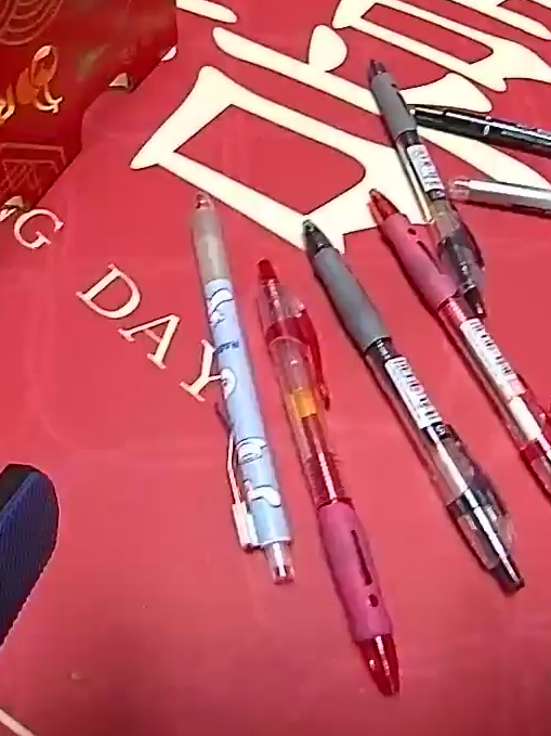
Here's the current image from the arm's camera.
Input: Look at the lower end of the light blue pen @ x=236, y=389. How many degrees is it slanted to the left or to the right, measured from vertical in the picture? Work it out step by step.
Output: Ends: lower x=279, y=583; upper x=200, y=194
Result: Right by 11°
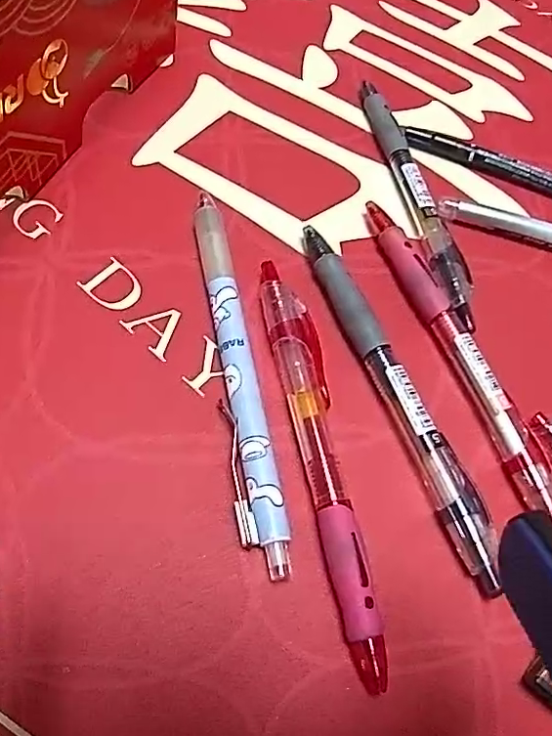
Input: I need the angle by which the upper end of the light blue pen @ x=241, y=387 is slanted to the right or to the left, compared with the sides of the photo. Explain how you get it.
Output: Ends: upper x=205, y=193; lower x=276, y=580
Result: Left by 10°
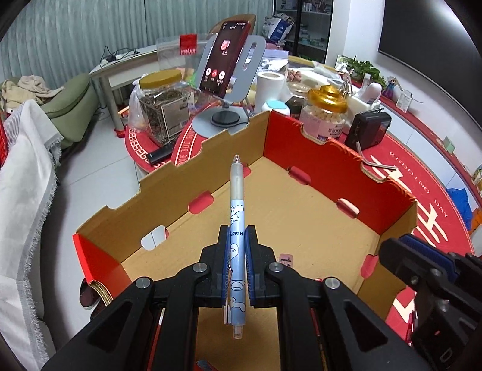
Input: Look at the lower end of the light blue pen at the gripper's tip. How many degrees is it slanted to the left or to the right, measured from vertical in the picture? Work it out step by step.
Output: Ends: lower x=238, y=338; upper x=236, y=154
Result: 0°
